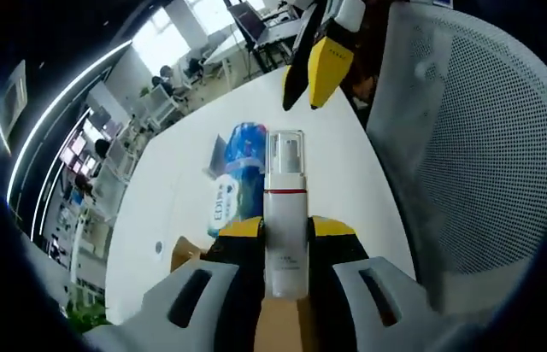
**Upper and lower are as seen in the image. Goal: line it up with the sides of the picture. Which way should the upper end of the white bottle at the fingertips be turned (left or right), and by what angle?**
Turn it 2° right.

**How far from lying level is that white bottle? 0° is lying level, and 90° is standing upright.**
22°.

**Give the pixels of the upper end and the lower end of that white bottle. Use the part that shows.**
[283, 131] and [288, 299]

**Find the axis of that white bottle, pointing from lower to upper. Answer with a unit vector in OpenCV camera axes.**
[-0.02, -0.99, 0.15]

